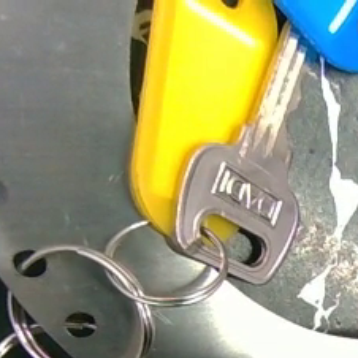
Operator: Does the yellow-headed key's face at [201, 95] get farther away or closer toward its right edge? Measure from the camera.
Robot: Farther away
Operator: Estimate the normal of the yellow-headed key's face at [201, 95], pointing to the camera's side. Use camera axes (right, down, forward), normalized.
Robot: x=0.30, y=0.00, z=-0.95
